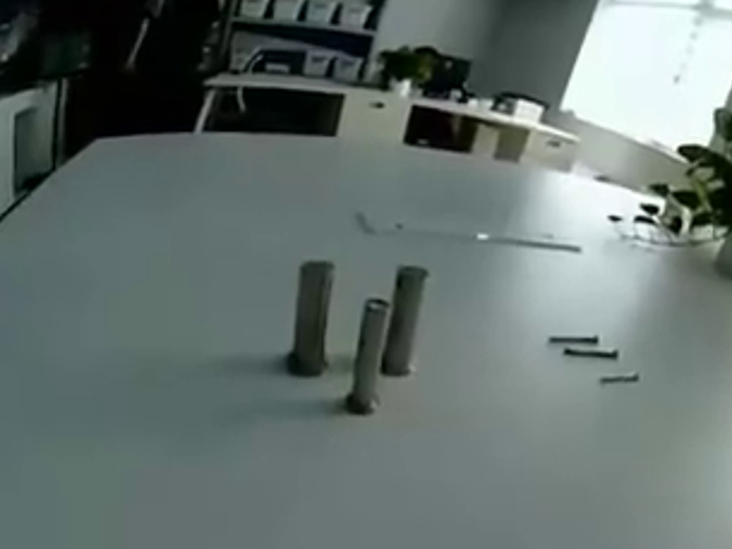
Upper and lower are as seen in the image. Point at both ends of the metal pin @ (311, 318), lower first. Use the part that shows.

(306, 375) and (318, 261)

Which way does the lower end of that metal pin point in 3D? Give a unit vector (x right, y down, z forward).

[-0.15, 0.92, 0.37]

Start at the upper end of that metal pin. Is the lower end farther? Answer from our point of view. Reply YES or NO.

YES

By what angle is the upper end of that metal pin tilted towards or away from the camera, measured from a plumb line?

away from the camera by 1°

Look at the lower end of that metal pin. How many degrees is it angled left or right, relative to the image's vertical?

left by 6°

